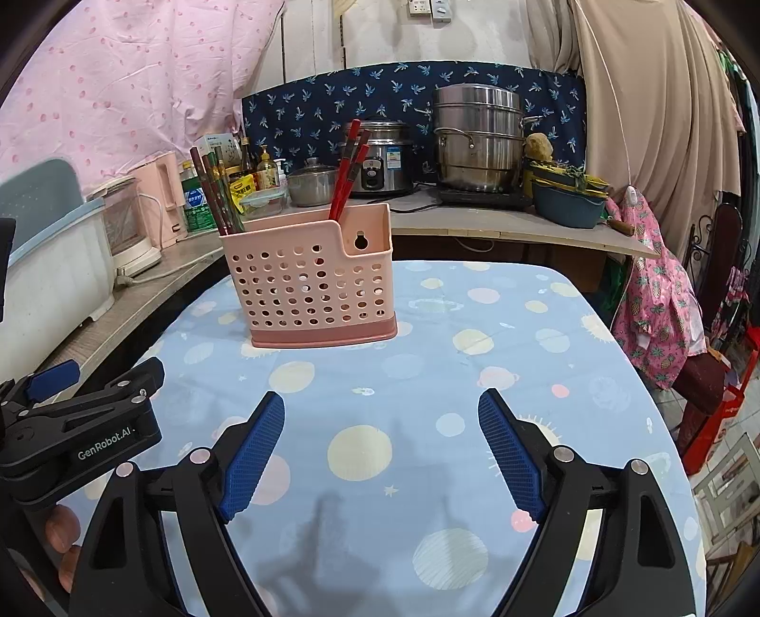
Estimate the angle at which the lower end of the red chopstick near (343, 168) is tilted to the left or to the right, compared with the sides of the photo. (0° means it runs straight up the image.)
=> to the left by 15°
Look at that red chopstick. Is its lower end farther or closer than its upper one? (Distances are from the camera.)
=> farther
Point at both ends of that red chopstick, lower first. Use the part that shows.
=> (331, 218) and (357, 118)
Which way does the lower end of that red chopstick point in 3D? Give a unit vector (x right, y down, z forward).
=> x=-0.27, y=0.78, z=0.56
